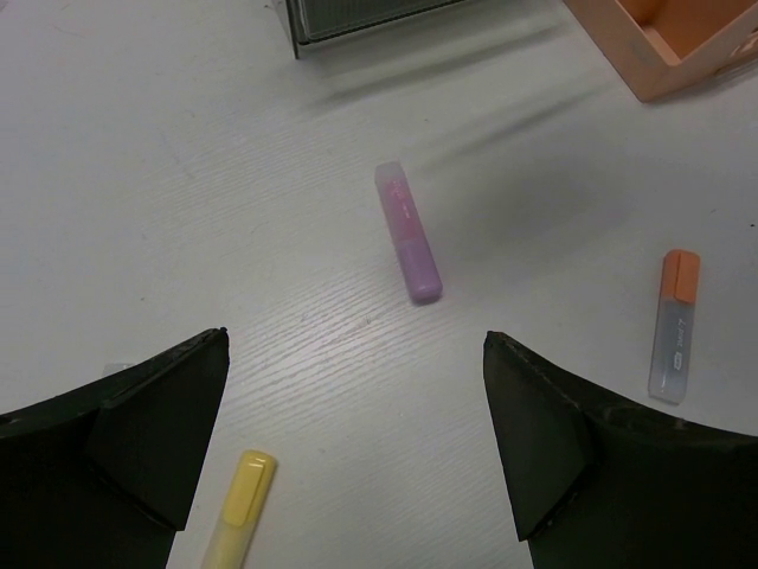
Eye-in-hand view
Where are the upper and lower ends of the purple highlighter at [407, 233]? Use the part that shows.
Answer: [385, 163] and [429, 302]
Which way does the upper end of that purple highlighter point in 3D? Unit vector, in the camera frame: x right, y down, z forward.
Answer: x=-0.25, y=-0.90, z=0.35
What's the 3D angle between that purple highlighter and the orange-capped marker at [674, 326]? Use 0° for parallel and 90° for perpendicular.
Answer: 31°
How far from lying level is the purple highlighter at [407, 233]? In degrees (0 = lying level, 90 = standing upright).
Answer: 3°
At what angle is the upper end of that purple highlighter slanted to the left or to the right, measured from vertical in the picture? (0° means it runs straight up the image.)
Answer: 17° left
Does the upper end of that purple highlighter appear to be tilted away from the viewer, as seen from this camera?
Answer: Yes
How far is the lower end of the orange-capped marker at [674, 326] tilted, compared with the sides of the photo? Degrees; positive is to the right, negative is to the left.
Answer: -7
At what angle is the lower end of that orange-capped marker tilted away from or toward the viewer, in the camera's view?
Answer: 17° toward
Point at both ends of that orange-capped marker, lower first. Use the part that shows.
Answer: [665, 401] and [683, 250]
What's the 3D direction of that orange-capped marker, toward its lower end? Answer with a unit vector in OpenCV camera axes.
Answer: x=-0.27, y=0.93, z=-0.25
